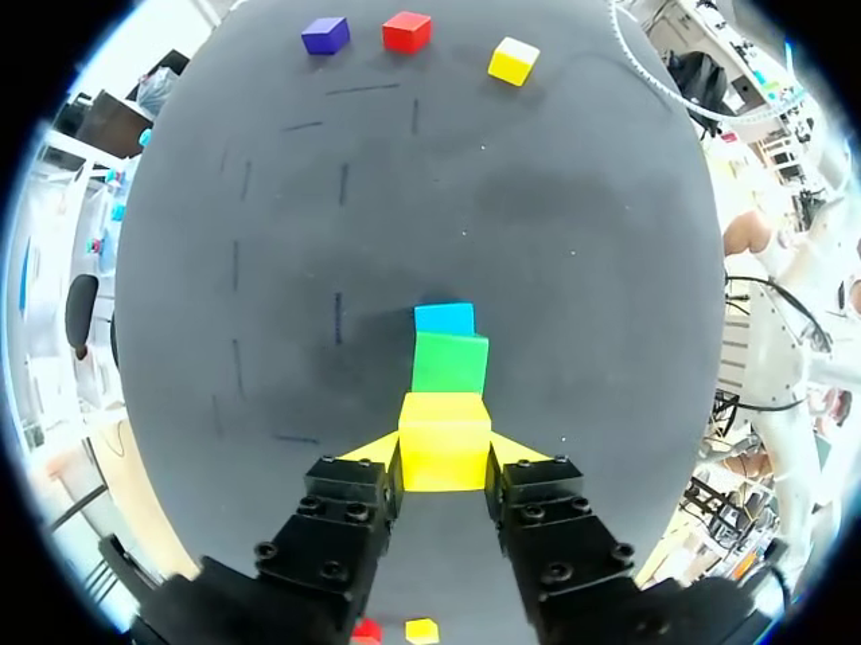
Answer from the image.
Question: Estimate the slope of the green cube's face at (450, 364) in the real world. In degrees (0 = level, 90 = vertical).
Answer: 1°

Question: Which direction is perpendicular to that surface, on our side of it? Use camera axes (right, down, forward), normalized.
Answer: x=0.02, y=0.06, z=-1.00

